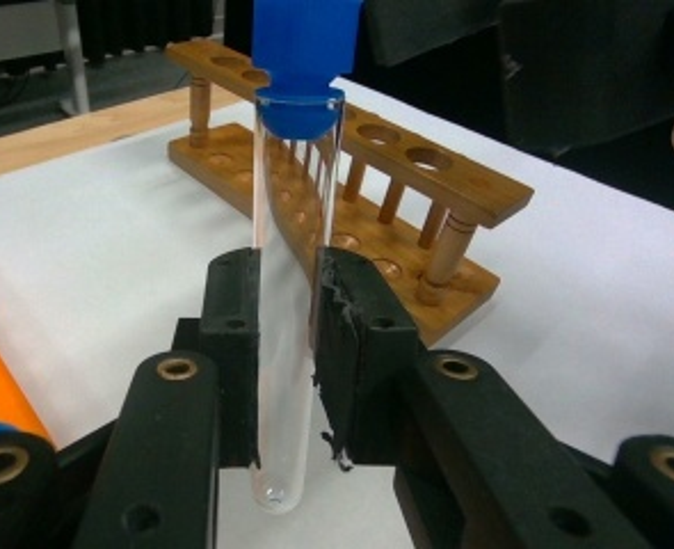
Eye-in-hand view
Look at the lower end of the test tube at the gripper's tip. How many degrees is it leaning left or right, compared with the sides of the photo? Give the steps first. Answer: Ends: lower (281, 513); upper (297, 89)
Result: left by 2 degrees
